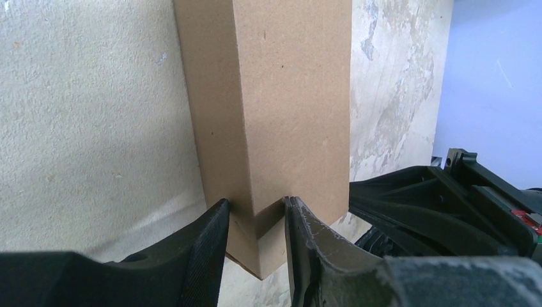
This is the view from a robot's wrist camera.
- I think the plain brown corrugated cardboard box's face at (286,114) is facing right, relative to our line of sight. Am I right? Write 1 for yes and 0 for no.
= 1
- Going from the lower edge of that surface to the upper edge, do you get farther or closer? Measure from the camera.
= Closer
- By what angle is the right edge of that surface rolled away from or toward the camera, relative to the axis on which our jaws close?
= 45° away
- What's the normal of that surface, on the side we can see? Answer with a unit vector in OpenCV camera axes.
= x=0.71, y=0.19, z=-0.68
